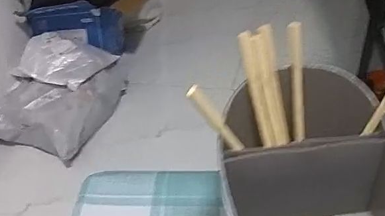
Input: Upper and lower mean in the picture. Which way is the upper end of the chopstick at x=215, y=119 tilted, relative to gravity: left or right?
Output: Left
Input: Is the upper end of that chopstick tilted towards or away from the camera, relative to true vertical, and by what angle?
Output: 7° towards
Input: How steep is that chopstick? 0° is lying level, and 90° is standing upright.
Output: 61°
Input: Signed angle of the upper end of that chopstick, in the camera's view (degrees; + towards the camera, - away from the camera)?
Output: 38
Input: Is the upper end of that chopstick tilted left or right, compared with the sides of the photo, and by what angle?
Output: 38° left
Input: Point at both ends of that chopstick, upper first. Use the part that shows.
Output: x=189, y=87 and x=240, y=151
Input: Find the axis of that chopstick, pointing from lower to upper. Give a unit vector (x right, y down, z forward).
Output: (-0.53, -0.64, -0.56)
